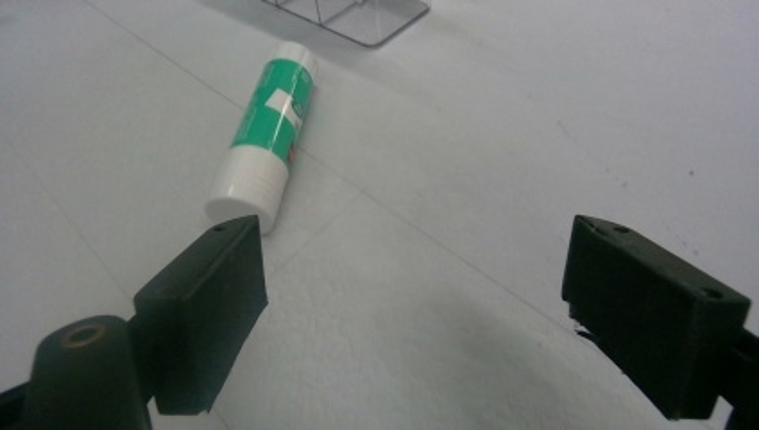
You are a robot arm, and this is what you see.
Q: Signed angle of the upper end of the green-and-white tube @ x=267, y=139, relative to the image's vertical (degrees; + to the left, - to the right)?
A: -20
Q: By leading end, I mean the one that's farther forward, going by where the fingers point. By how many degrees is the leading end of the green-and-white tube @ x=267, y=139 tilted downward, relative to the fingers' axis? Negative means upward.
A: -38
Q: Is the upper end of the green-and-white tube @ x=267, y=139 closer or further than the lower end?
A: Further
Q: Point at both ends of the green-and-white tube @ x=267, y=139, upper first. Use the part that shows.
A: x=302, y=46 and x=234, y=229
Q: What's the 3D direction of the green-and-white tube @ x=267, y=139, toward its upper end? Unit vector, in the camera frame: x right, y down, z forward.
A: x=0.11, y=-0.83, z=0.55
